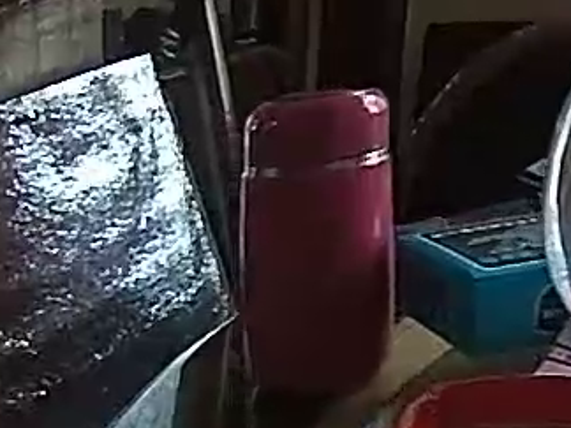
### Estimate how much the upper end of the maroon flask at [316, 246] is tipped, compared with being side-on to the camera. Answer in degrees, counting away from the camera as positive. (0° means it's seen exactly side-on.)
-7

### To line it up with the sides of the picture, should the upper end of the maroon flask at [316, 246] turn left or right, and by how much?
Turn it right by 2°

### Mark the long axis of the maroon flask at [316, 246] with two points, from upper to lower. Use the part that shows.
[316, 91] and [325, 401]

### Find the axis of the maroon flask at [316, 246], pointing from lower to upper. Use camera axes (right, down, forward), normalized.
(-0.10, -0.99, -0.09)

